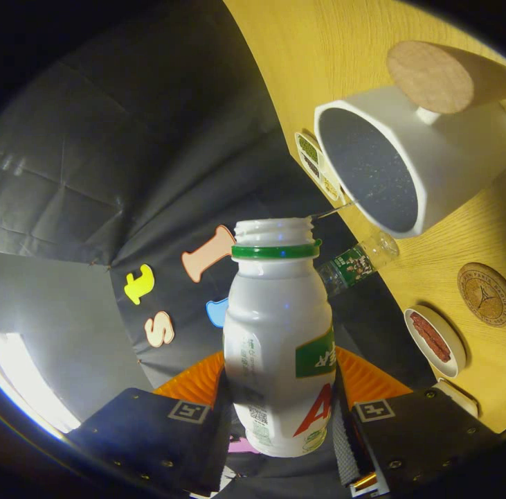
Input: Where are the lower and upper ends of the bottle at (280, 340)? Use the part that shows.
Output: (291, 457) and (273, 218)
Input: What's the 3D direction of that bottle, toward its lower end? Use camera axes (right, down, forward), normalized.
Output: [0.04, 1.00, -0.09]
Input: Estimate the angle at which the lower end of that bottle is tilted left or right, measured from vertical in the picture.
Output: right by 4°
